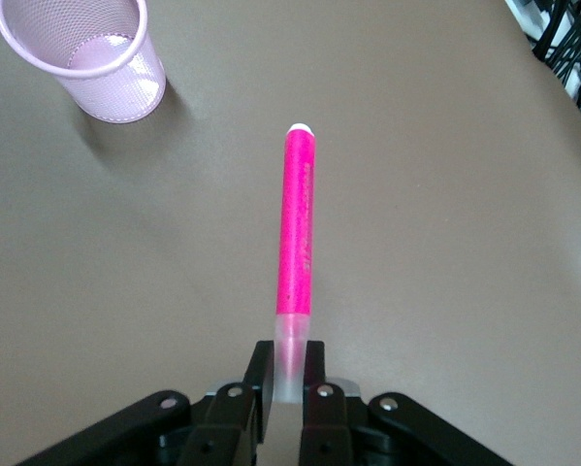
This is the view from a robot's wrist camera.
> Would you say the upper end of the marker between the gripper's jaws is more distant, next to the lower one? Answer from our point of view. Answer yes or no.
Yes.
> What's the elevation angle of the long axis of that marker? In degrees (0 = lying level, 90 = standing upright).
8°.
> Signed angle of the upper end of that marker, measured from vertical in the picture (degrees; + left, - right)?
-2
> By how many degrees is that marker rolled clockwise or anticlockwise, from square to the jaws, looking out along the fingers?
Clockwise by 3°.
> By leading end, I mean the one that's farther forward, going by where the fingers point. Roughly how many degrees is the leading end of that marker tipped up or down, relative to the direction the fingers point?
Up by 74°.
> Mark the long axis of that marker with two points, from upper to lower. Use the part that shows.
(x=301, y=123) and (x=290, y=402)
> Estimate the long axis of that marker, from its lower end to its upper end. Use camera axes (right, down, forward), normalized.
[0.04, -0.98, 0.20]
